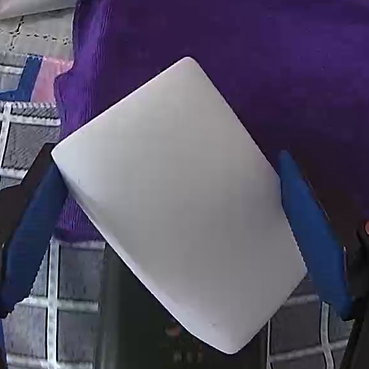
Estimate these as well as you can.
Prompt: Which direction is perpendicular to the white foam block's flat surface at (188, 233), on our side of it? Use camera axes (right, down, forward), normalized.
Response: [0.23, 0.11, -0.97]

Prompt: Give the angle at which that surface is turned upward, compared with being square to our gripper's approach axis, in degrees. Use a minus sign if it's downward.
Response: 29

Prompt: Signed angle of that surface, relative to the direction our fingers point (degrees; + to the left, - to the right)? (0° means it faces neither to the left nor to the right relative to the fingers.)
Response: -12

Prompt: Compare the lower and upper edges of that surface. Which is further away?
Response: Lower

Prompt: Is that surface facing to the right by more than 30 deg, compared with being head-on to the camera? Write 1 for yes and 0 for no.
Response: 0

